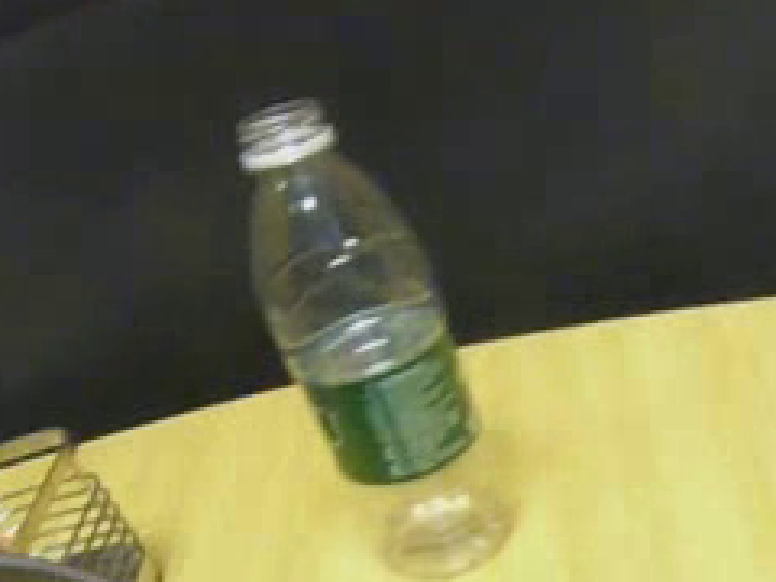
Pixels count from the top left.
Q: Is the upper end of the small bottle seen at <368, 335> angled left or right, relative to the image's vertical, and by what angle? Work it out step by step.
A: Ends: upper <278, 104>; lower <461, 570>
Result: 21 degrees left
